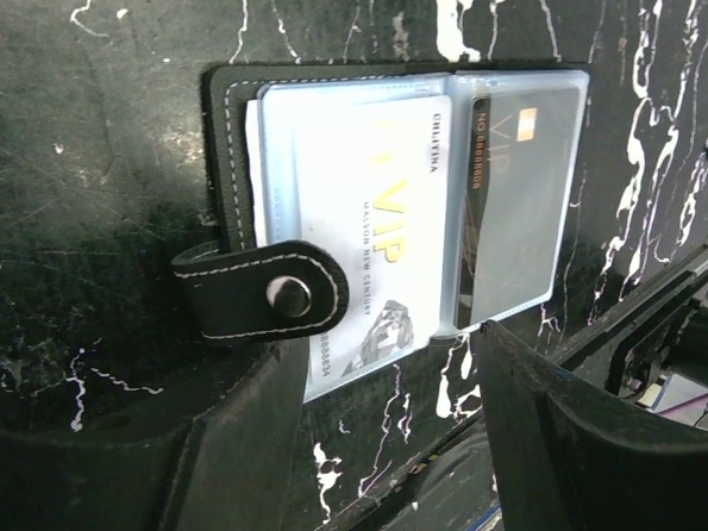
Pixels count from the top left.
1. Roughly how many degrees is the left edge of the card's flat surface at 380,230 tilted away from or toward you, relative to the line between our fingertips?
toward by 38 deg
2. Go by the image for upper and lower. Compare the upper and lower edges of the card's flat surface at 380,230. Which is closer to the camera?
upper
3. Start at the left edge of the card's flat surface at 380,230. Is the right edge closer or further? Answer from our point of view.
further
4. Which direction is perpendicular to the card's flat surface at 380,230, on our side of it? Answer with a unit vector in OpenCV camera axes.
x=0.55, y=0.37, z=-0.75
